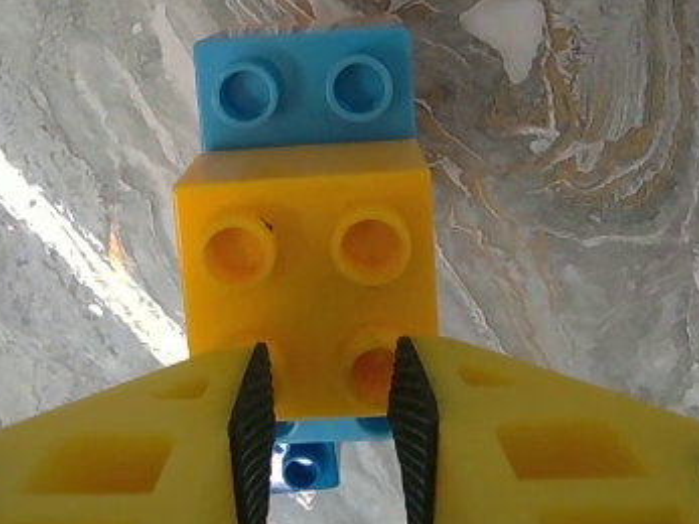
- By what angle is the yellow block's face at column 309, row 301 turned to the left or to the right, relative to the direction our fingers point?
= 1° right.
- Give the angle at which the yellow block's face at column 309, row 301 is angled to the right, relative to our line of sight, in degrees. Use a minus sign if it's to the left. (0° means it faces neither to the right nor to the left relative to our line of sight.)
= 0
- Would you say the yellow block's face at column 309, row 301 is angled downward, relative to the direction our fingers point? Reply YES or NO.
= NO
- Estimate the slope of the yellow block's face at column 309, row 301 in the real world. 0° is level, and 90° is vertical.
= 4°.
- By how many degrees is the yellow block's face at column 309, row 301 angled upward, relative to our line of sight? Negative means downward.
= -21
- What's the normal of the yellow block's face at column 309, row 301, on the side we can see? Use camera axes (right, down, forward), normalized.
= (0.05, 0.31, -0.95)
